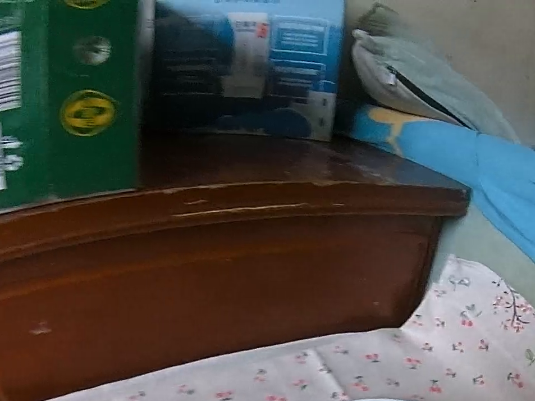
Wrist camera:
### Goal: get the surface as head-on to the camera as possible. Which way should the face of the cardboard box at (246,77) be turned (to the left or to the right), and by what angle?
Turn it 7 deg right

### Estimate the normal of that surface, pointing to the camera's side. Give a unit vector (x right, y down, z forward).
[-0.08, 0.29, -0.95]

